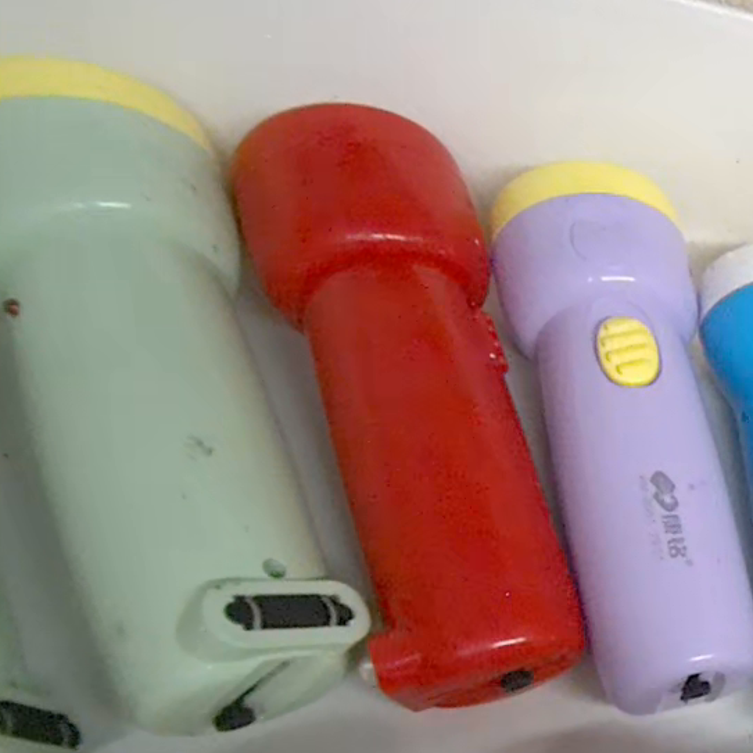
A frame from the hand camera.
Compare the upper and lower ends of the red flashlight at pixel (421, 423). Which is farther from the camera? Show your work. Ends: upper (336, 104); lower (495, 698)
Axis, lower to upper (right, down, forward): (-0.16, -0.85, 0.50)
Result: upper
